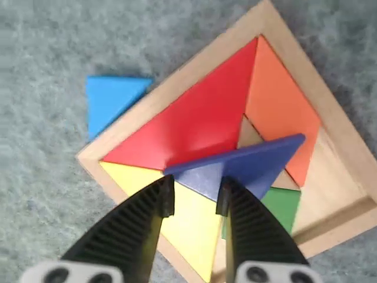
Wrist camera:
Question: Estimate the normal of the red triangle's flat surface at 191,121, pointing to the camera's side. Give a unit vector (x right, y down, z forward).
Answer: [-0.14, 0.30, -0.94]

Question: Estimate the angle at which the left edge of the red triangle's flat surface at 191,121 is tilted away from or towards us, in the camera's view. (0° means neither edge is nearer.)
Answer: 7 degrees away

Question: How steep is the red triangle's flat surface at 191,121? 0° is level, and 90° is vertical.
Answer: 2 degrees

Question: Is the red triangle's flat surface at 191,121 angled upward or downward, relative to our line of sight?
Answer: Down

